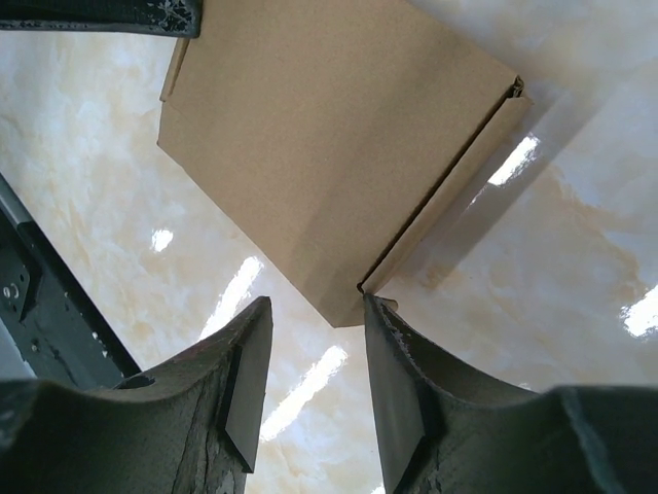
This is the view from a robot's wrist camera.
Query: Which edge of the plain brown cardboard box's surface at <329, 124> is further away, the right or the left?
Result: The left edge.
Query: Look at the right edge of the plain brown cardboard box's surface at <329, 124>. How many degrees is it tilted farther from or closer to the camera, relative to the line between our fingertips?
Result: Closer to the camera by 33°.
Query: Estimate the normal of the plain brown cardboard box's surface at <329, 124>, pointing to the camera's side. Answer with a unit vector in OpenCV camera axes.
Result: x=-0.53, y=0.16, z=-0.83
